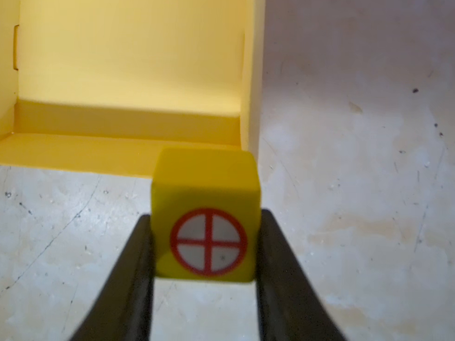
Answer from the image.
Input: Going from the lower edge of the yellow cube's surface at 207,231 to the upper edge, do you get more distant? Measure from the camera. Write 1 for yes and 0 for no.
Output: 0
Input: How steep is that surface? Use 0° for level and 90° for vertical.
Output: 7°
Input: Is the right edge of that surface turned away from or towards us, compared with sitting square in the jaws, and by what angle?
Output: 4° towards us
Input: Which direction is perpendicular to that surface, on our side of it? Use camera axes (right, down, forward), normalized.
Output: x=0.03, y=0.44, z=-0.90
